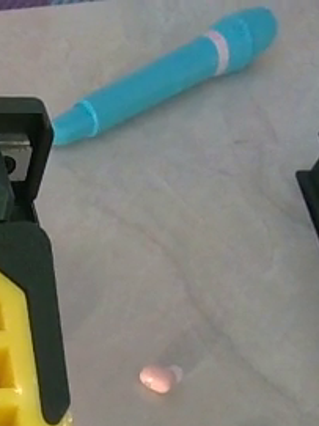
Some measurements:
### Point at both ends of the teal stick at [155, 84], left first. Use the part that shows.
[50, 136] and [277, 22]

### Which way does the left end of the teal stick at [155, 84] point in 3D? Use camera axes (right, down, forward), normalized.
x=-0.73, y=0.40, z=-0.55

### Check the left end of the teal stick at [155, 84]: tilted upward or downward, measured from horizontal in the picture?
downward

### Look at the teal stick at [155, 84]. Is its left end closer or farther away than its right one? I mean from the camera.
closer

